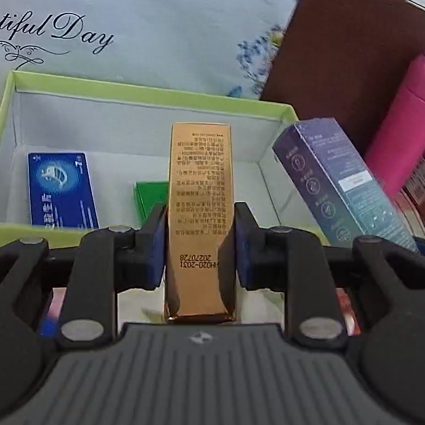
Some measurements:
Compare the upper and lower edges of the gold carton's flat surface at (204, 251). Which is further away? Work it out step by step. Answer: Normal (right, down, forward): x=0.11, y=-0.37, z=-0.92
Result: Upper.
